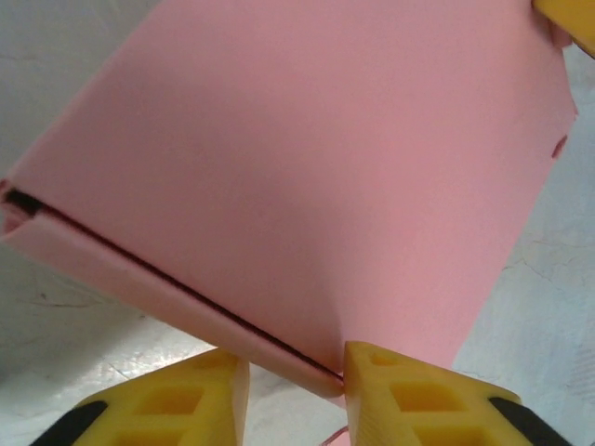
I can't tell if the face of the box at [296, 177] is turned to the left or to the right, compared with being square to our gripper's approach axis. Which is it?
right
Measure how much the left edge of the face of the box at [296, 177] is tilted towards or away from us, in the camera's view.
36° towards
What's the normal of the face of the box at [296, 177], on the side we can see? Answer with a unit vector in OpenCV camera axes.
x=0.59, y=0.10, z=-0.80
